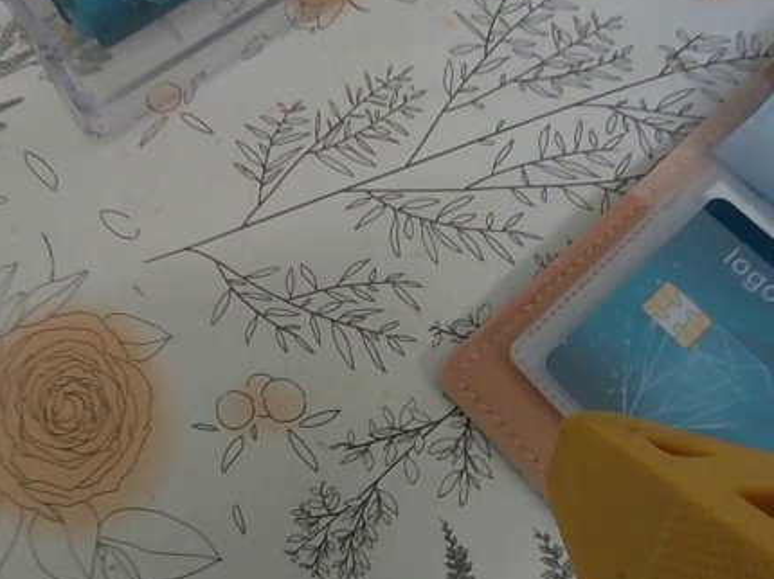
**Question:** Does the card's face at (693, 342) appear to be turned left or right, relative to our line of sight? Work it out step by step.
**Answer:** Normal (right, down, forward): [0.19, -0.16, -0.97]
Result: Right.

